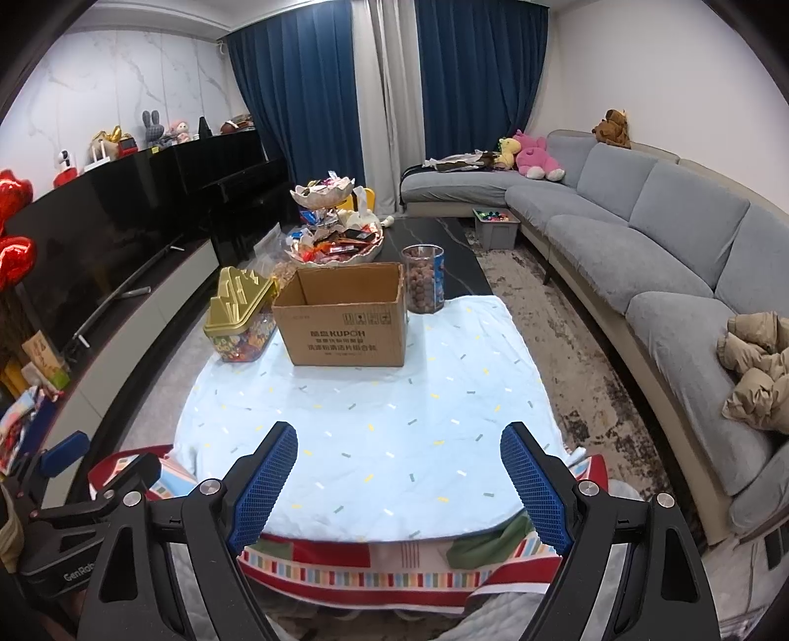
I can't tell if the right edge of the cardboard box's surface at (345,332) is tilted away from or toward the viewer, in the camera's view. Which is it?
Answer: toward
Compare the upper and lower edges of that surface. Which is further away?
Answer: lower
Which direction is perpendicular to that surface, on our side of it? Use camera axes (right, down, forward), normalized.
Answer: [-0.10, 0.62, -0.78]
